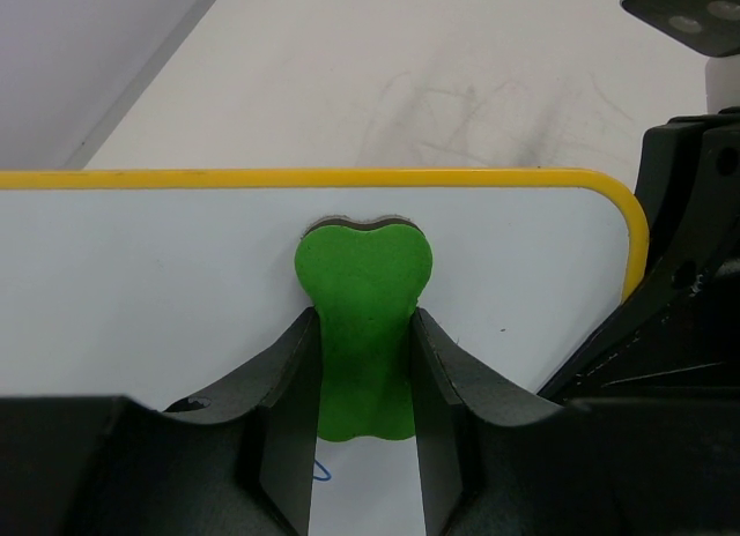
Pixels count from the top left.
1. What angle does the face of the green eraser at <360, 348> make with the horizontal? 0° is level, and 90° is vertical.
38 degrees
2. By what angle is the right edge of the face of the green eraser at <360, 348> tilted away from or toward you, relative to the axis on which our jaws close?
1 degree away
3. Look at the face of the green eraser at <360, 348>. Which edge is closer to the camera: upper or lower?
upper
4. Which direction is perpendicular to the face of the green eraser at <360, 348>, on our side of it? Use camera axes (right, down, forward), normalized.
[0.01, 0.36, -0.93]
